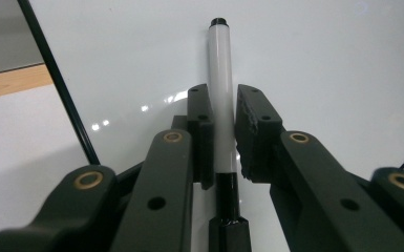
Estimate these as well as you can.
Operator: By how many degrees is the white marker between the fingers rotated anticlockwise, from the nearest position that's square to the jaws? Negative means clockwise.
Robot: 4
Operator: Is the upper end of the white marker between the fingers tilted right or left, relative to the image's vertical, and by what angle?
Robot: 4 deg left
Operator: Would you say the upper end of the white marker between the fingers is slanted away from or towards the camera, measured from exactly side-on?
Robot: away
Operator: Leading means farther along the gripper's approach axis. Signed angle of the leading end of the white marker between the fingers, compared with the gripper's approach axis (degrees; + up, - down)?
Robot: 67
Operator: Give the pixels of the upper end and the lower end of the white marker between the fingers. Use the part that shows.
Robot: 216,18 and 227,172
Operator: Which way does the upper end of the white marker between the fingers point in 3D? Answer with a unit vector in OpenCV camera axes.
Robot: (-0.06, -0.99, 0.10)
